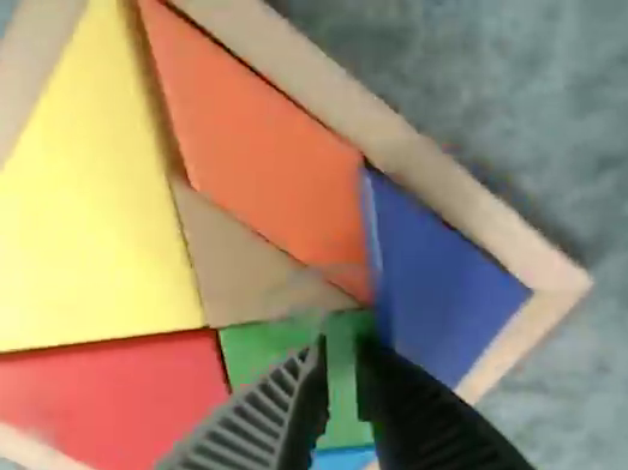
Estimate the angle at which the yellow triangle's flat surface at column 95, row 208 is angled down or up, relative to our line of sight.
21° down
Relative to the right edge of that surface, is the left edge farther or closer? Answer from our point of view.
Farther
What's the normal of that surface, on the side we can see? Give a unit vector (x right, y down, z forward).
x=-0.11, y=0.35, z=-0.93
